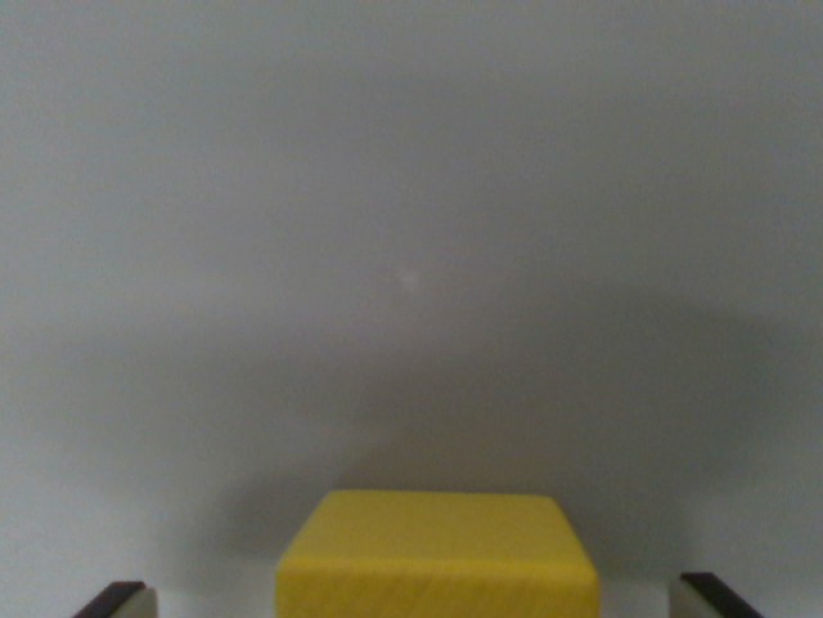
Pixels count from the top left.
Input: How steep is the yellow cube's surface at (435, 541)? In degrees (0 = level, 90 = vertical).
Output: 87 degrees
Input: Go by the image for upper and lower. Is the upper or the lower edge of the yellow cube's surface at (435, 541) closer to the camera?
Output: lower
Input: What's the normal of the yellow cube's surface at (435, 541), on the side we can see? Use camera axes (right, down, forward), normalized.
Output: (0.03, -1.00, -0.04)
